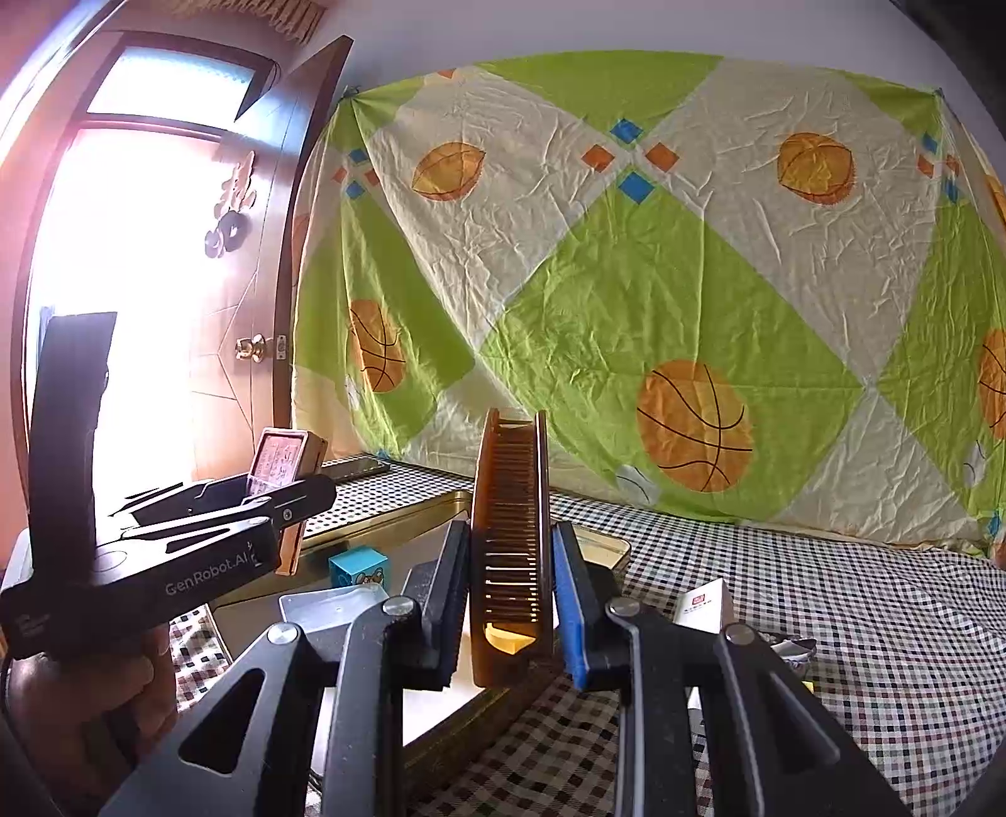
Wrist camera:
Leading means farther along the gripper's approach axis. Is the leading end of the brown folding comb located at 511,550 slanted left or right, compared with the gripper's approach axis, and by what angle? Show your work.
Ends: upper 512,409; lower 509,688
Axis, lower to upper (right, down, forward): x=0.02, y=-0.74, z=0.68
Fingers: x=0.01, y=-0.19, z=0.98
Result: Right by 1 degree.
